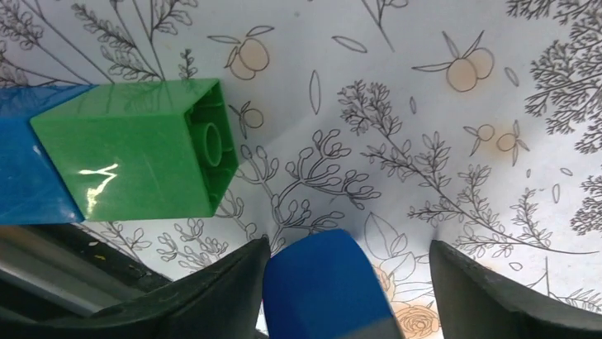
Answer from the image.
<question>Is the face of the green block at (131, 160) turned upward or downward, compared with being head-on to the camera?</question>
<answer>Down.</answer>
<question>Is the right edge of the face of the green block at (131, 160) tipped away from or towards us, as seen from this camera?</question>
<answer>Towards.</answer>
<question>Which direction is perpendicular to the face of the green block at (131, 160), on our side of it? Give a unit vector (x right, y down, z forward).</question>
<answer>[-0.09, 0.46, -0.88]</answer>
